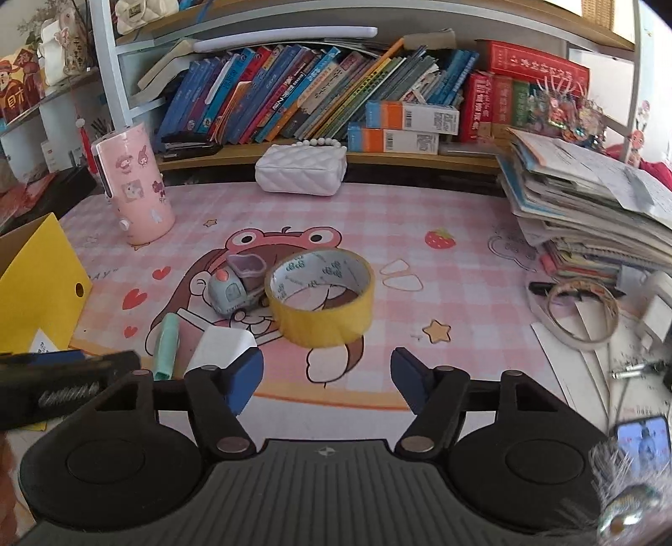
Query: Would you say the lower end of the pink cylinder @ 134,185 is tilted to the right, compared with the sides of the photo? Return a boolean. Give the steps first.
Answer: Ends: lower 155,239; upper 118,130
Result: true
